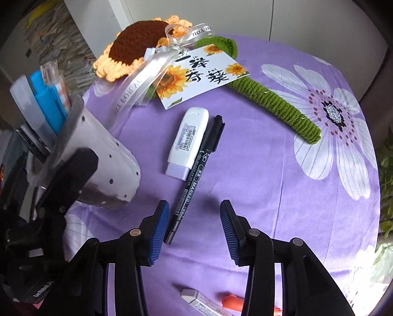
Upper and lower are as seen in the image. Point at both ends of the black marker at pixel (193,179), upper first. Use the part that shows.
(221,116) and (165,243)

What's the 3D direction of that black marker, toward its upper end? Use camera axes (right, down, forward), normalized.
(0.40, -0.88, 0.26)

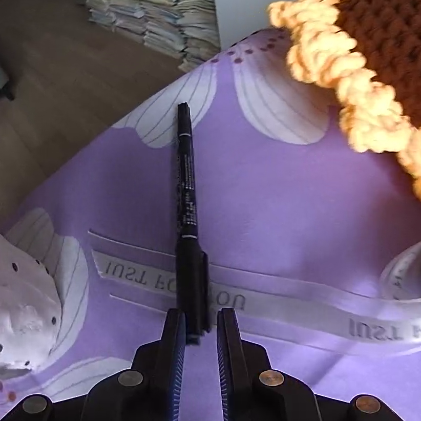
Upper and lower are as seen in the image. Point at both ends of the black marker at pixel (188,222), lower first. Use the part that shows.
(195,342) and (182,102)

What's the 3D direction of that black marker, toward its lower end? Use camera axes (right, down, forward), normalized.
(0.08, 0.87, -0.48)

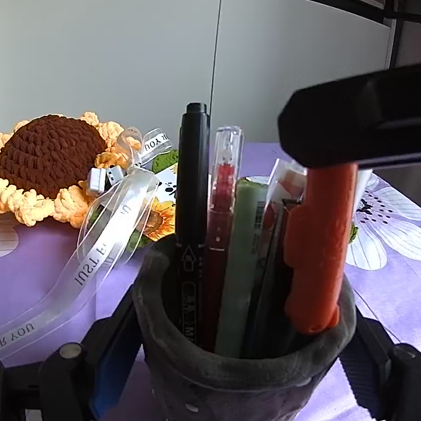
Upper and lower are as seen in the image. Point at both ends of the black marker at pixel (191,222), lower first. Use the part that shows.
(190,342) and (197,102)

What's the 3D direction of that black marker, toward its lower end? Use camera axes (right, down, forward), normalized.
(-0.04, 1.00, 0.07)

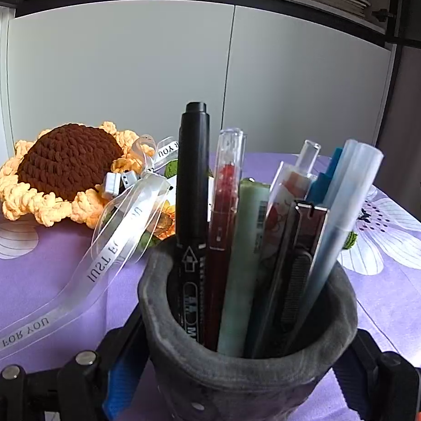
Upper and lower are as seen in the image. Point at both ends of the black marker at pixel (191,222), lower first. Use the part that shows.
(192,342) and (196,102)

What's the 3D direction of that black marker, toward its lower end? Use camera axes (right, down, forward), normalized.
(-0.03, 0.99, 0.11)

